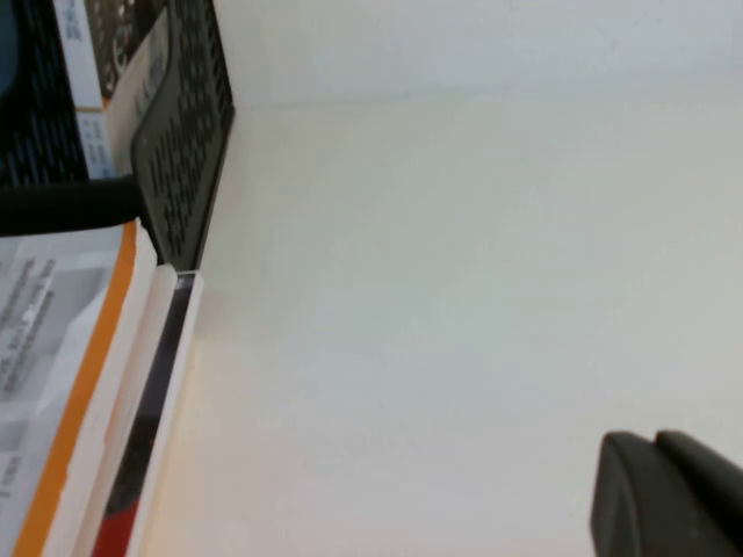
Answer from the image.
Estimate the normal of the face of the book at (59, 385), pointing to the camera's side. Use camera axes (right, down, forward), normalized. [-0.04, -0.77, -0.63]
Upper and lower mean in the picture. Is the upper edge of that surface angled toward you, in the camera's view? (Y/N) N
